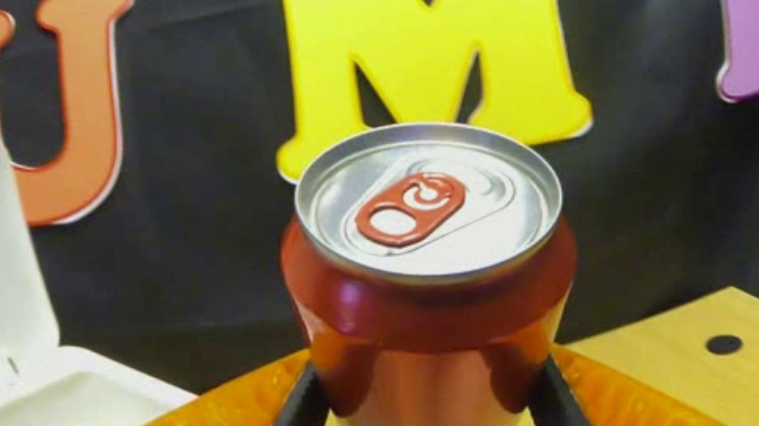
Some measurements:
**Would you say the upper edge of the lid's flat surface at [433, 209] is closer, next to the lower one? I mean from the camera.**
no

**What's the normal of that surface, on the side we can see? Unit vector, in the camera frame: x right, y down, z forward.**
x=-0.07, y=-0.67, z=-0.74

